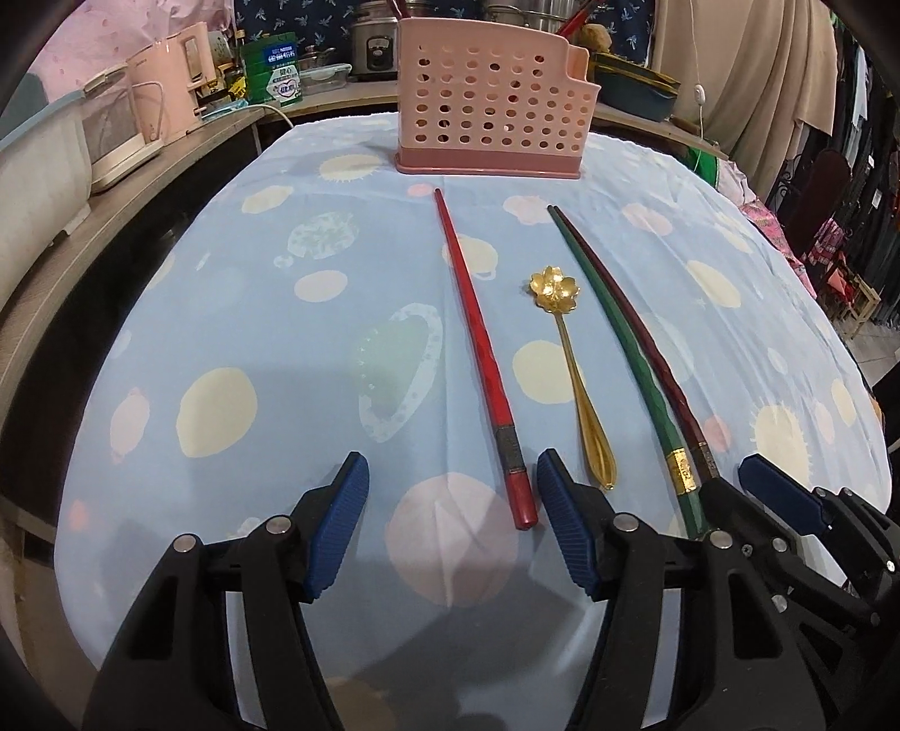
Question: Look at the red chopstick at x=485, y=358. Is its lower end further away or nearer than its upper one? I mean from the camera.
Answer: Nearer.

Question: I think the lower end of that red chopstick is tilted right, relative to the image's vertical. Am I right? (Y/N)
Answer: Y

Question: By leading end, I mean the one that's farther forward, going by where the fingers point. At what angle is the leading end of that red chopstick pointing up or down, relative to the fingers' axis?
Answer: 38° up.

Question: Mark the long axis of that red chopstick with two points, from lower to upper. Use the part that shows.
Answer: x=528, y=529 and x=435, y=188

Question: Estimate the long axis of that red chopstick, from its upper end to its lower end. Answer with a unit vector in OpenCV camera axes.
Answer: (0.16, 0.80, -0.58)

